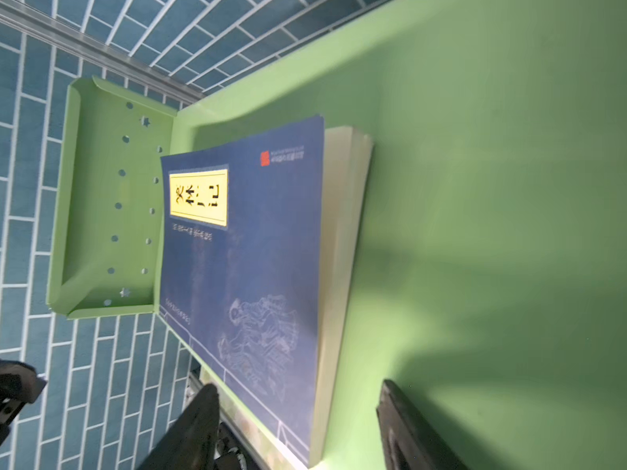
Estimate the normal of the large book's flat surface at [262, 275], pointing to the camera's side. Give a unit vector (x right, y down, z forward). (-0.69, 0.02, -0.72)
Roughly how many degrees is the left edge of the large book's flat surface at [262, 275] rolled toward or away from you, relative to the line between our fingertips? away by 48 deg
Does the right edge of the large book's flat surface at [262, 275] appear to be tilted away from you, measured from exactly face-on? no
